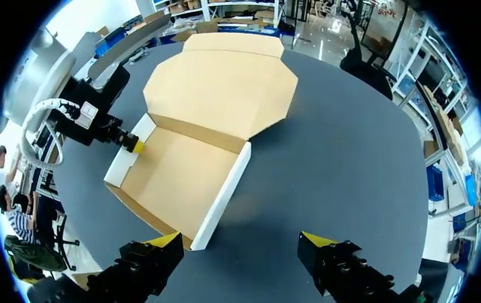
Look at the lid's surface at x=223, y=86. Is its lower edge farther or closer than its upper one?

closer

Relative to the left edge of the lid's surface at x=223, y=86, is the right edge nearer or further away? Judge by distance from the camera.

nearer

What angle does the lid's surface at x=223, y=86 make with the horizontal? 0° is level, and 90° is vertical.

23°

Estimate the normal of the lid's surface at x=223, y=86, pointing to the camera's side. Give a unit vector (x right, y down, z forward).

[-0.23, -0.14, -0.96]

